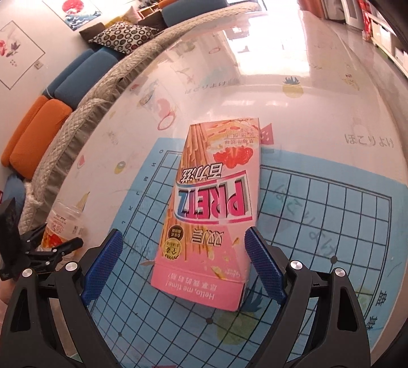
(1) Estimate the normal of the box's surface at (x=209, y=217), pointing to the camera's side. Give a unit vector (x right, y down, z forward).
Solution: (-0.38, -0.44, -0.81)
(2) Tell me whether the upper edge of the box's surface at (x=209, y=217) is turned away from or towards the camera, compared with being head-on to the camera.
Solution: Away from the camera
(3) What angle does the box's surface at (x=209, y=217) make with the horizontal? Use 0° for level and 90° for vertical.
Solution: 0°
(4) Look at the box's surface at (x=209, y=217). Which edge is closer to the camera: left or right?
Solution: The right edge
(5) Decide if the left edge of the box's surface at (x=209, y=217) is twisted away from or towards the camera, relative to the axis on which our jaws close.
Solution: Away from the camera
